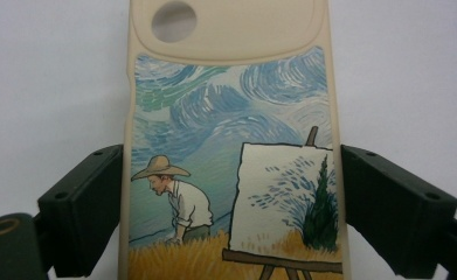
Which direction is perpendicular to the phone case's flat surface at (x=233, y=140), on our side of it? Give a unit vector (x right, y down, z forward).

(0.05, -0.17, -0.98)

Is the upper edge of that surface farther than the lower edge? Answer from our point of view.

yes

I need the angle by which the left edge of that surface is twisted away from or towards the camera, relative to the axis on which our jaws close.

1° away from the camera

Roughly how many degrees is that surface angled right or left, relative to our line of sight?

4° right

